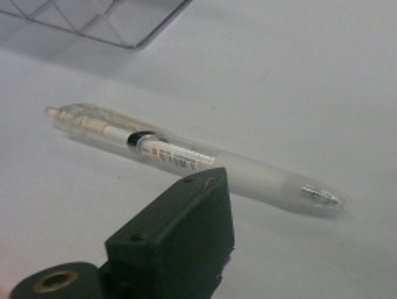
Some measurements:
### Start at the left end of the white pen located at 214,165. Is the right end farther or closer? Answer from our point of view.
Closer.

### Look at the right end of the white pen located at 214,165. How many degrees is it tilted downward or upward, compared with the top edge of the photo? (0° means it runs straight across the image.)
Down by 19°.

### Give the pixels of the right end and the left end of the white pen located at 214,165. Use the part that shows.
342,208 and 47,108

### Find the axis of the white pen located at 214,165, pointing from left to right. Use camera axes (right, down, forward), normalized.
[0.80, 0.27, -0.53]

